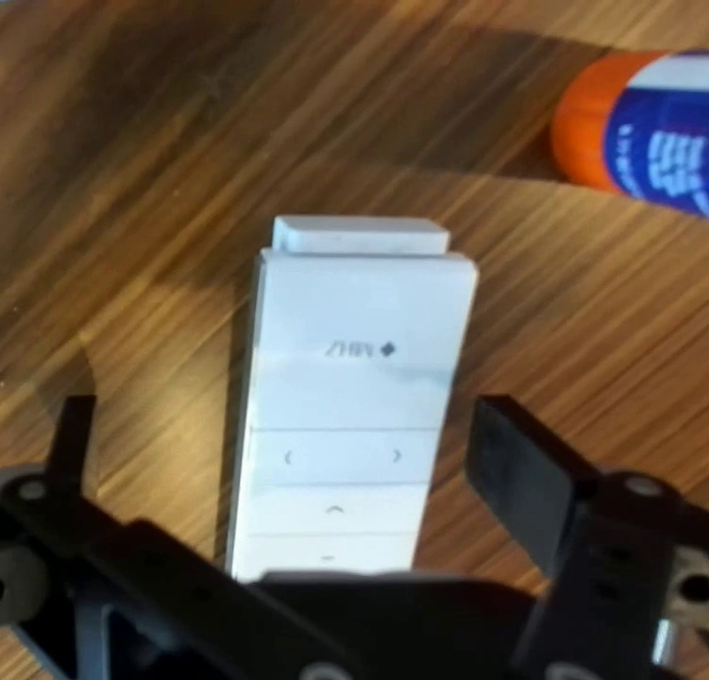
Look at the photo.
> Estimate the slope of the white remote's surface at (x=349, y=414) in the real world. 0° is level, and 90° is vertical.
2°
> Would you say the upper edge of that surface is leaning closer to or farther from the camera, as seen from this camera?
Closer to the camera
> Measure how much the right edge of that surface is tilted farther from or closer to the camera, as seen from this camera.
18° farther from the camera
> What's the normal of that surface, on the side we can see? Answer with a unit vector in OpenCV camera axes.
[0.28, 0.39, -0.87]
